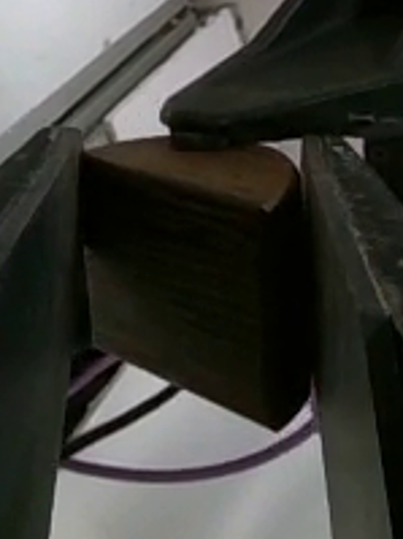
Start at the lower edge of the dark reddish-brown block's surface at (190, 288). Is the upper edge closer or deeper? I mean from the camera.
closer

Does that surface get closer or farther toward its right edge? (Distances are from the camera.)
closer

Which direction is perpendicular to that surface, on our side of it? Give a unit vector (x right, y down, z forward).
(-0.55, 0.35, -0.76)

